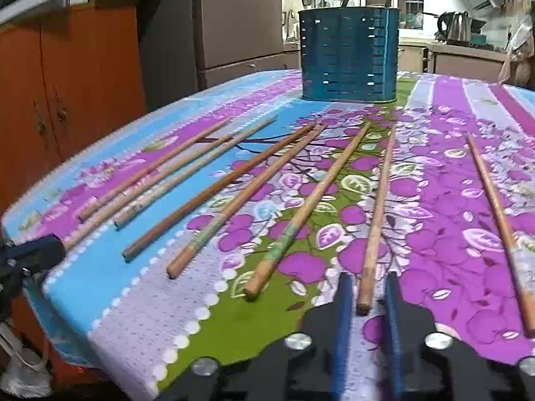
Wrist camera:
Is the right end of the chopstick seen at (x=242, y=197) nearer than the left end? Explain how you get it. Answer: Ends: right (x=324, y=125); left (x=168, y=276)
Axis, left to right (right, down, forward): x=0.49, y=-0.52, z=0.70
Result: No
